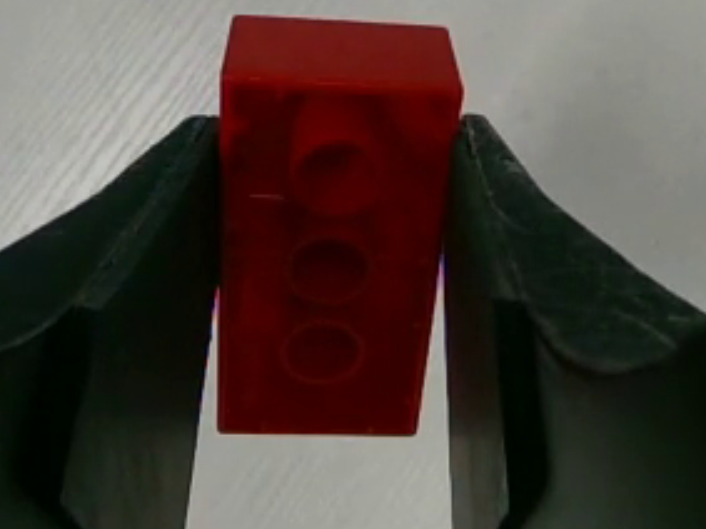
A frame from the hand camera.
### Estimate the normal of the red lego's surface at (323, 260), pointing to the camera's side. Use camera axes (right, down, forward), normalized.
(-0.01, 0.64, -0.77)

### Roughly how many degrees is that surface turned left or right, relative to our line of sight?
2° left

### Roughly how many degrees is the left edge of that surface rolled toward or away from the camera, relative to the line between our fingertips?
0°

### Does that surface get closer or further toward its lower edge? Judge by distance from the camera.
further

